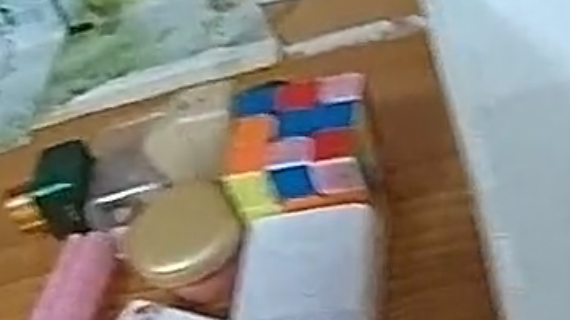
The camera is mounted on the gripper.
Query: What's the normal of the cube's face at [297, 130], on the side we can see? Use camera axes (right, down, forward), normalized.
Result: (-0.31, -0.70, -0.65)
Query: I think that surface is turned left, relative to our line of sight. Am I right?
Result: yes
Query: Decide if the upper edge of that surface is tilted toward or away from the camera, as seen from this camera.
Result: away
